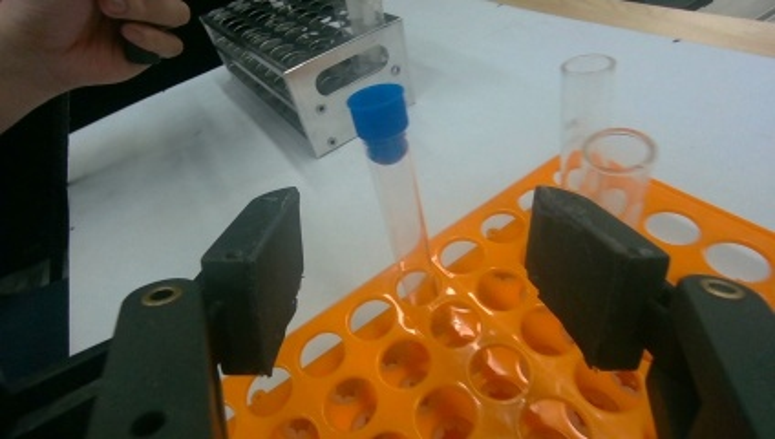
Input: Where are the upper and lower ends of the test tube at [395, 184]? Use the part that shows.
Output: [373, 85] and [416, 278]
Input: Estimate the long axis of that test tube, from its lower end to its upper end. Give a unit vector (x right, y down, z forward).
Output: x=-0.19, y=-0.73, z=-0.66
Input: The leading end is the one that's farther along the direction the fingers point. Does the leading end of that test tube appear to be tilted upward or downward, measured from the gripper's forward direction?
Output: downward
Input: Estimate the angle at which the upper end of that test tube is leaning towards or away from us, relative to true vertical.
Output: 4° away from us
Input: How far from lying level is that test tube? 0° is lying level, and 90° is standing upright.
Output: 86°
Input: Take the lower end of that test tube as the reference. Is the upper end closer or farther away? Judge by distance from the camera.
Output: closer
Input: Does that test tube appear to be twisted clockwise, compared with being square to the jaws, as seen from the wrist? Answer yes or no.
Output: no
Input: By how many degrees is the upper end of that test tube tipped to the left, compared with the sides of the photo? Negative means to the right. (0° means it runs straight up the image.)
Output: 13
